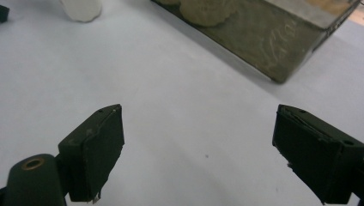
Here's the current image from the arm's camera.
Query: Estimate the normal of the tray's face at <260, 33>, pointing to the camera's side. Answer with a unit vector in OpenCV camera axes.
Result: [-0.73, 0.58, -0.36]
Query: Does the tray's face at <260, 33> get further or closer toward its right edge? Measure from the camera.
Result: closer
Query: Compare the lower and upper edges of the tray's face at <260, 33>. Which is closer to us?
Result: upper
